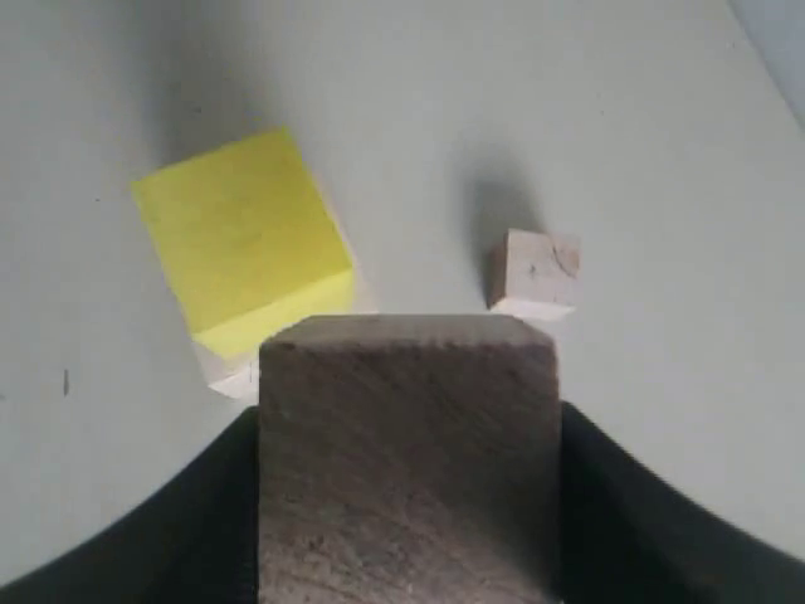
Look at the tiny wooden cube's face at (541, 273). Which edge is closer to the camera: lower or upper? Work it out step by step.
Normal (right, down, forward): x=0.11, y=-0.21, z=-0.97
Result: The lower edge.
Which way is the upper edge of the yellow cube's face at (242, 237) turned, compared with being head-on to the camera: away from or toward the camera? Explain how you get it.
Normal (right, down, forward): x=0.10, y=-0.25, z=-0.96
Result: Away from the camera.
